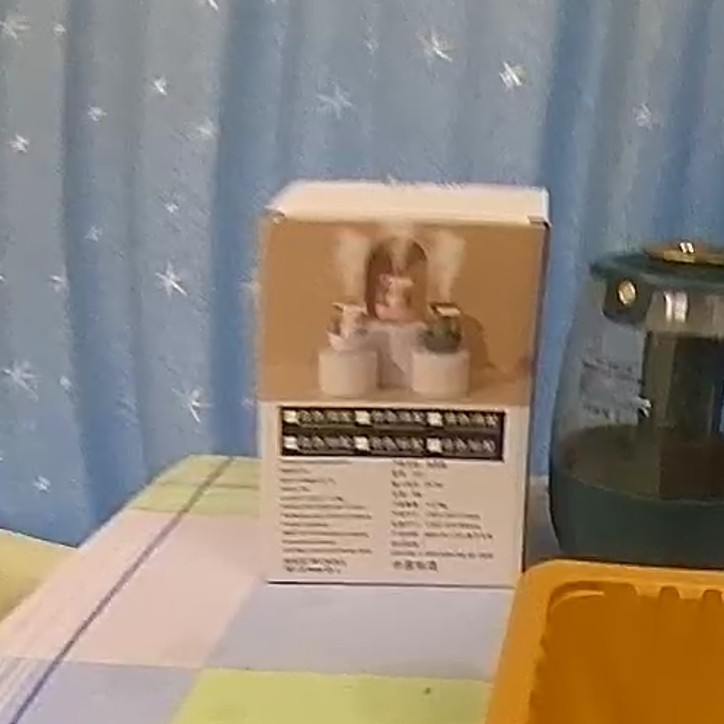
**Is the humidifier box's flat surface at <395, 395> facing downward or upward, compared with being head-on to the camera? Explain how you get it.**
Normal (right, down, forward): x=-0.15, y=0.21, z=-0.96
Result: downward

